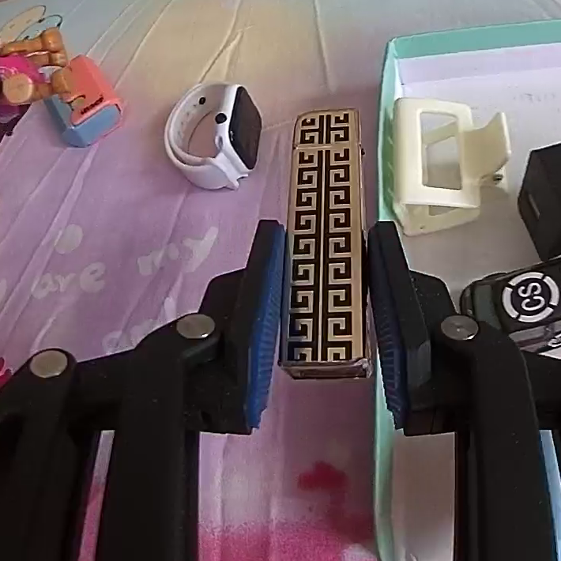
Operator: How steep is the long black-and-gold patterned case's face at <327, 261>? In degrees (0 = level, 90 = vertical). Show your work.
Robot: Normal (right, down, forward): (-0.17, -0.45, -0.88)
Up: (-0.28, -0.36, -0.89)
Result: 8°
